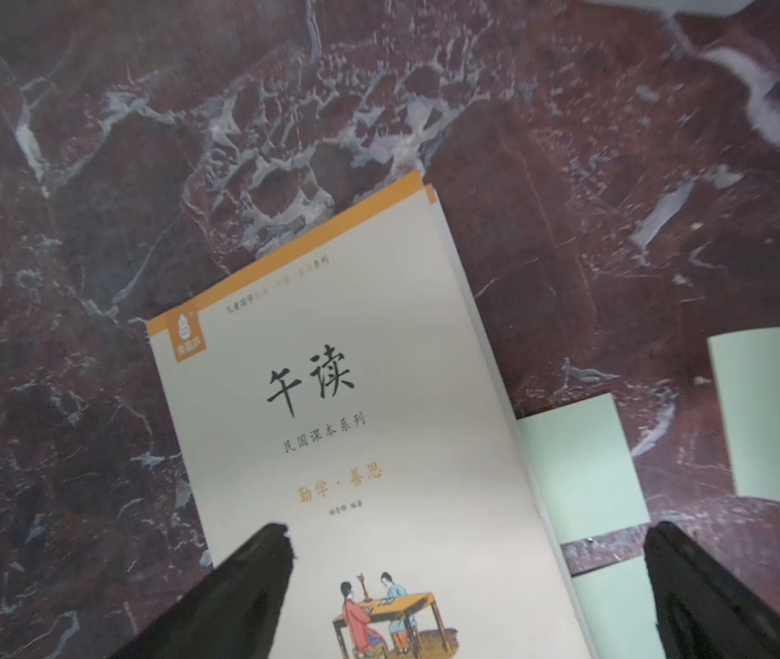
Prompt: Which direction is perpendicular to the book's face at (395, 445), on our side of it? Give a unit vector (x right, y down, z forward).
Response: [-0.33, -0.02, -0.94]

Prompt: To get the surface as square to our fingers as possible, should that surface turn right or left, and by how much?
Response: turn it 9 degrees right

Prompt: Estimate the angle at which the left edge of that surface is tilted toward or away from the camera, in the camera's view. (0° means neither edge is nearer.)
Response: 19 degrees away

